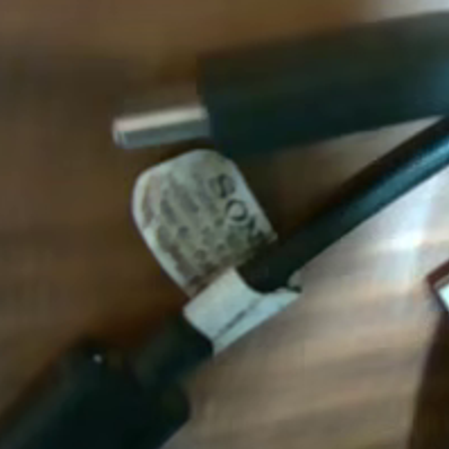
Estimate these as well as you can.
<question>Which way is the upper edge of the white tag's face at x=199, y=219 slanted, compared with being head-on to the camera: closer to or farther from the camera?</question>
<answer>Closer to the camera</answer>
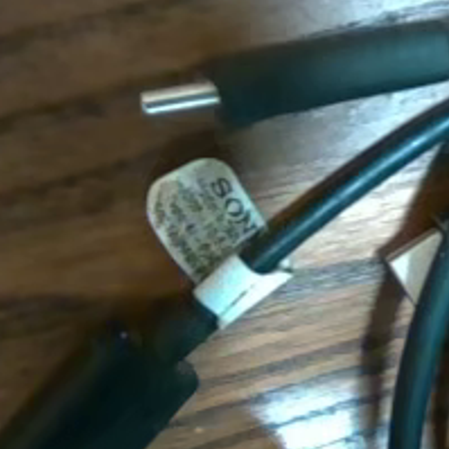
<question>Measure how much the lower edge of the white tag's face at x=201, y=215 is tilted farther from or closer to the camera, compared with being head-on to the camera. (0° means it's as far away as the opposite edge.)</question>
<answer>16 degrees farther from the camera</answer>
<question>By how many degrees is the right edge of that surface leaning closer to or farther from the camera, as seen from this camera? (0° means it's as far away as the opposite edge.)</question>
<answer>2 degrees farther from the camera</answer>
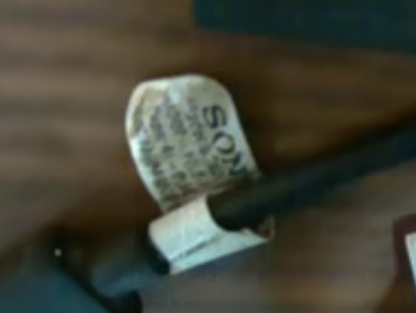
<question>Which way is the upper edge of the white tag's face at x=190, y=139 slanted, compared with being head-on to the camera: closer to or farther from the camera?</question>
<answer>Closer to the camera</answer>
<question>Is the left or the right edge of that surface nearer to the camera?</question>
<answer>The right edge</answer>
